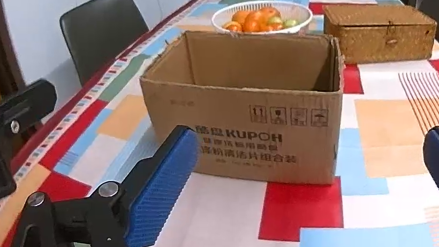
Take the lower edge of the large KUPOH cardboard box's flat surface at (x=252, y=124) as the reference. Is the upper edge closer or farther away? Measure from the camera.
Closer

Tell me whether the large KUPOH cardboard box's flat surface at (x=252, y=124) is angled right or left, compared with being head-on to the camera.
Left

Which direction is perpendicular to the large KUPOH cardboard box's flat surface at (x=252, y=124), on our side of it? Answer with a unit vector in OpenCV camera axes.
[-0.30, 0.66, -0.69]

